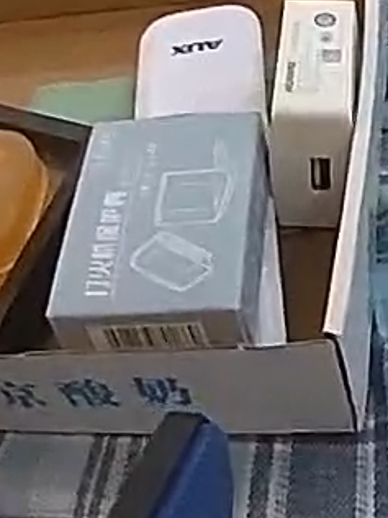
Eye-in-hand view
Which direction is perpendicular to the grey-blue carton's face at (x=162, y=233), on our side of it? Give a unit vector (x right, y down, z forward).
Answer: (-0.23, -0.61, -0.76)
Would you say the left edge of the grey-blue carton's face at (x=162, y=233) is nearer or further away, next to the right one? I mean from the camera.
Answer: Further away.
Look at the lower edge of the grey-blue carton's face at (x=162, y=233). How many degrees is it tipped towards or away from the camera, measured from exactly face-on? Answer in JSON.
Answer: {"direction": "towards", "degrees": 41}
